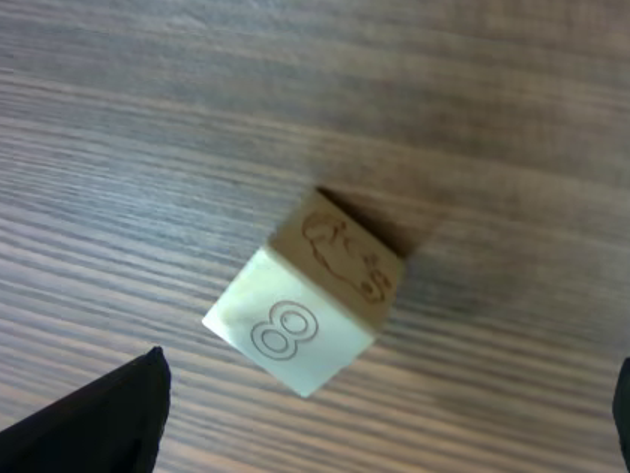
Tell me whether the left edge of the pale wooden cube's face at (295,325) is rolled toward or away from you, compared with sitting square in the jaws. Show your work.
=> Normal (right, down, forward): (-0.35, 0.45, -0.82)
Line between the fingertips: (0.99, 0.01, -0.16)
Result: Away from me.
